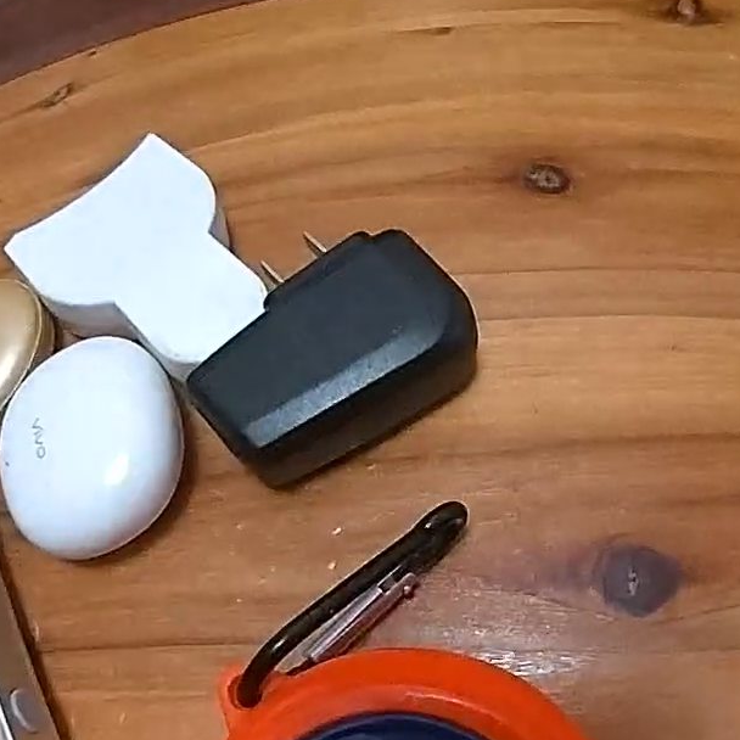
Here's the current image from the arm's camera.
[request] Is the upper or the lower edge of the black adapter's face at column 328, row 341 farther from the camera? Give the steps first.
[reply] Normal (right, down, forward): (-0.16, -0.44, -0.88)
Result: Upper
